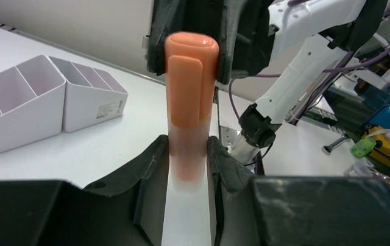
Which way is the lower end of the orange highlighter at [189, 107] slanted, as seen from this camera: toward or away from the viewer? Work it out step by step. Ends: lower [186, 181]; upper [193, 32]
Axis, upper to lower (right, down, forward): x=-0.05, y=0.77, z=0.64
Result: Away.
